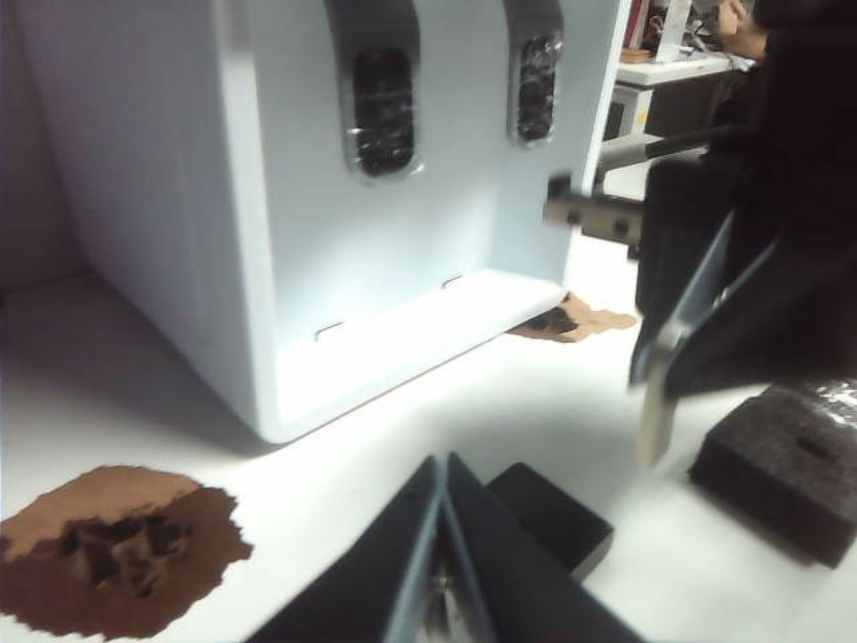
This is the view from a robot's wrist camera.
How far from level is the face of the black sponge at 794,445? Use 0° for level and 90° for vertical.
7 deg
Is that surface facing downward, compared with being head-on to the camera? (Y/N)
N
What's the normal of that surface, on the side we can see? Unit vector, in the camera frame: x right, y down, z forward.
(0.03, -0.78, -0.63)
